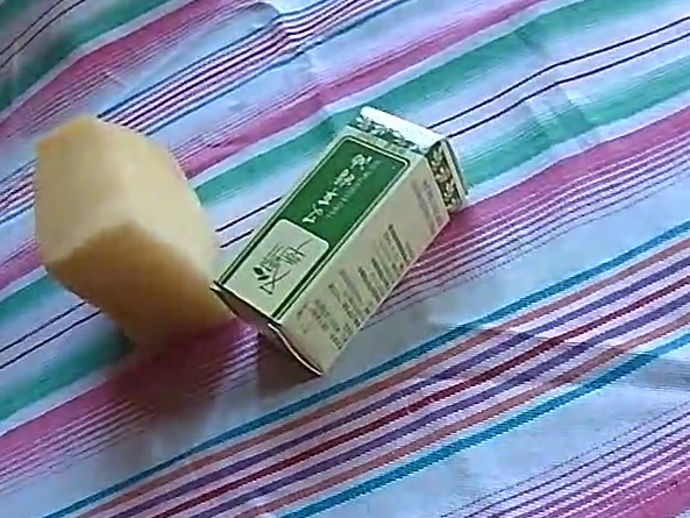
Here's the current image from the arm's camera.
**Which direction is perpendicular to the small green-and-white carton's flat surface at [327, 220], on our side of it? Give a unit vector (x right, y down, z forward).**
x=-0.34, y=-0.54, z=-0.77

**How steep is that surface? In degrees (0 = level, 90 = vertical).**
1 degree

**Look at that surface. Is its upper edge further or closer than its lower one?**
further

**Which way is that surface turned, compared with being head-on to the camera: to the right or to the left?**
left

